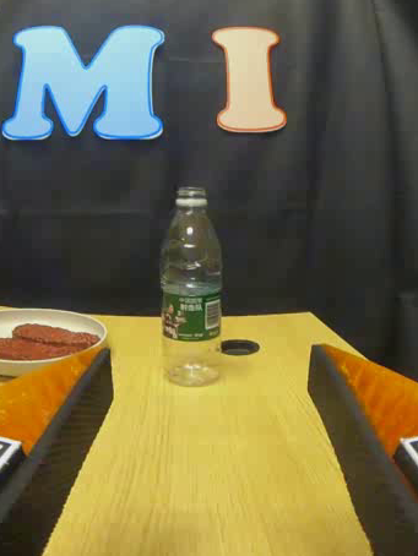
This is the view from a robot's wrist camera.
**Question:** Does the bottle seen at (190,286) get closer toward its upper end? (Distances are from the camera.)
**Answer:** yes

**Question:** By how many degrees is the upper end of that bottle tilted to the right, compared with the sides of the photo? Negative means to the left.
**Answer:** -1

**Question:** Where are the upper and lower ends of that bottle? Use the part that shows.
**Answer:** (190,186) and (192,385)

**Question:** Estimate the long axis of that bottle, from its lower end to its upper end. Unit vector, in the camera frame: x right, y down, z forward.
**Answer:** x=0.00, y=-0.99, z=-0.16

